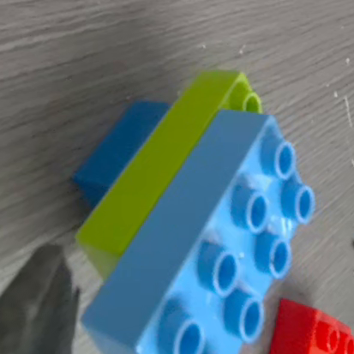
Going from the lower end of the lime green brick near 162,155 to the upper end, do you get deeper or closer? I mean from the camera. deeper
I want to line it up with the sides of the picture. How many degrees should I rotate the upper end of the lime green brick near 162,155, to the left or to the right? turn it left by 37°
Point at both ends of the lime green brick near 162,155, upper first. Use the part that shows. 231,62 and 85,259
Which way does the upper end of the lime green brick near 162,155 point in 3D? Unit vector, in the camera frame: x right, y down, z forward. [0.57, -0.72, 0.41]
